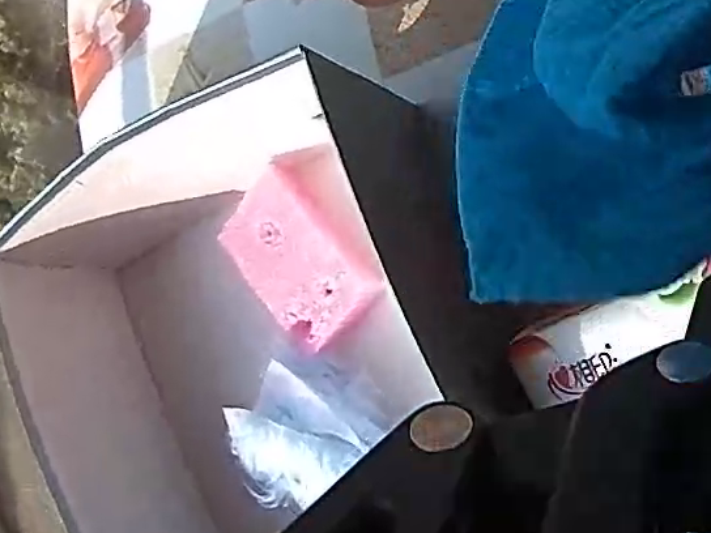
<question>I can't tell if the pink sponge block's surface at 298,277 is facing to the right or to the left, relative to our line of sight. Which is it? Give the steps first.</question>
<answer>Normal (right, down, forward): (-0.52, 0.06, -0.85)
Result: to the left</answer>
